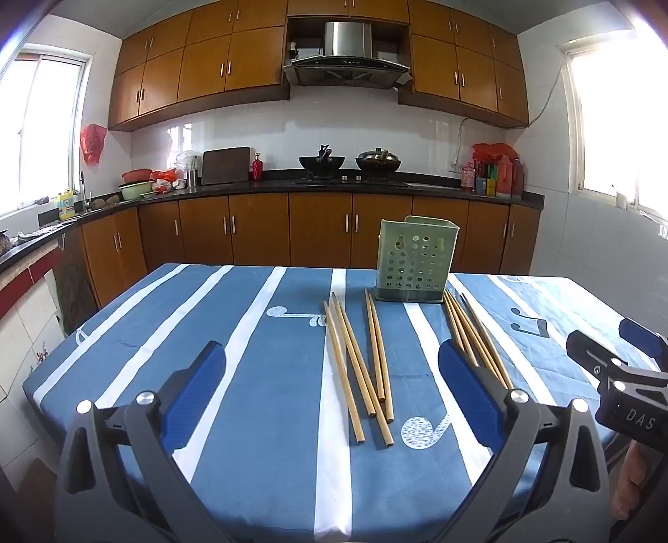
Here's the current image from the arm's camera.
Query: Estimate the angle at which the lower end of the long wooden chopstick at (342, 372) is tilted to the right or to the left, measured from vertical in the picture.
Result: to the right by 15°
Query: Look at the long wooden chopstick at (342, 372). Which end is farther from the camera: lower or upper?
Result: the upper end
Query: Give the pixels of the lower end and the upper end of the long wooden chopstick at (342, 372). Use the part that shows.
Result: (361, 442) and (324, 301)
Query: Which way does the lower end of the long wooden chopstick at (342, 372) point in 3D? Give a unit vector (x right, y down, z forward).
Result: [0.15, 0.37, -0.92]
